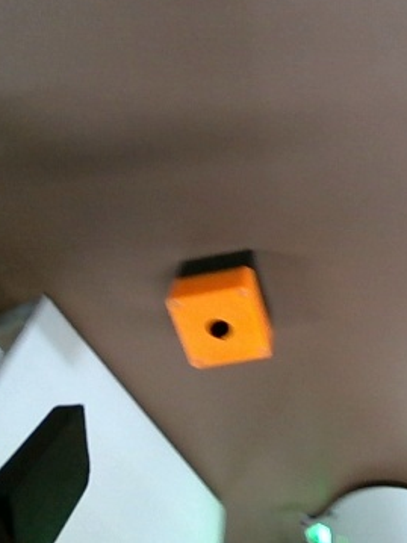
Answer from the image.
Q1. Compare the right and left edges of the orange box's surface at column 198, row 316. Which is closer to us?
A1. Right

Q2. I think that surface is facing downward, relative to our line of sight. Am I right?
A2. Yes

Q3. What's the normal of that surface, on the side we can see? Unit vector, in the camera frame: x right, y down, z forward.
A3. x=-0.16, y=0.55, z=-0.82

